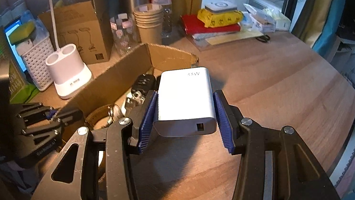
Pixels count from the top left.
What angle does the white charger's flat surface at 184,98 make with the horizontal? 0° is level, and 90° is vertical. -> 9°
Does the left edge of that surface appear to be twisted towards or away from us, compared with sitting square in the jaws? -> Away from us
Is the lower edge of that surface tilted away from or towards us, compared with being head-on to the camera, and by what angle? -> Towards us by 36°
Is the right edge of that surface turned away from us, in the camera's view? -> No
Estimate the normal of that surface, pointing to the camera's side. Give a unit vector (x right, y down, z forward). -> (-0.19, -0.58, -0.79)
